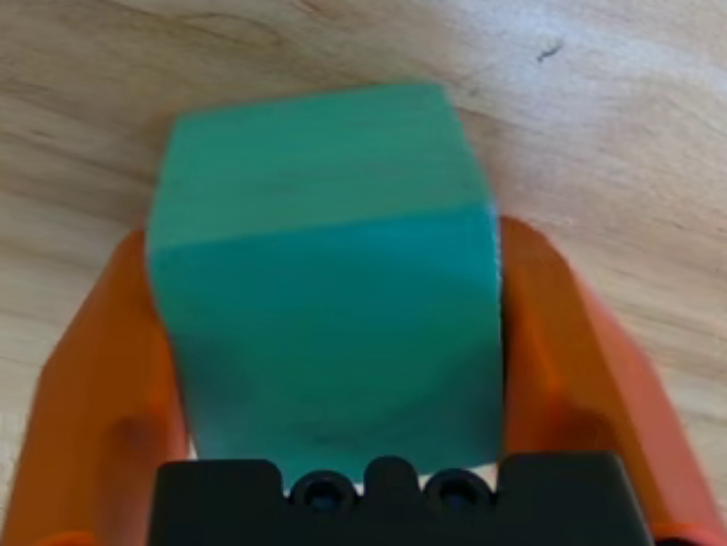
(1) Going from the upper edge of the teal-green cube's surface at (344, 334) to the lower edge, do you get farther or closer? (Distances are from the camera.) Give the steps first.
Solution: Normal (right, down, forward): (0.10, 0.51, -0.85)
Result: farther
